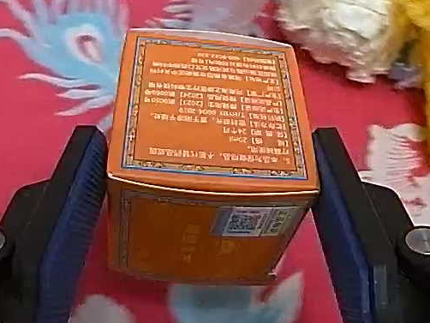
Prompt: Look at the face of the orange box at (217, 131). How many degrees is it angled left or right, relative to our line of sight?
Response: right by 11 degrees

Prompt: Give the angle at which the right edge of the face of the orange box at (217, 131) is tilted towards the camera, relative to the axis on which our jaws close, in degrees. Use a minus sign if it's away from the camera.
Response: -7

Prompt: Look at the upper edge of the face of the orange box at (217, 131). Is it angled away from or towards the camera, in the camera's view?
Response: away from the camera

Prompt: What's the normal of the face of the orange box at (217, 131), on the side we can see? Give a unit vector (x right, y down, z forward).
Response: (0.15, -0.48, -0.86)

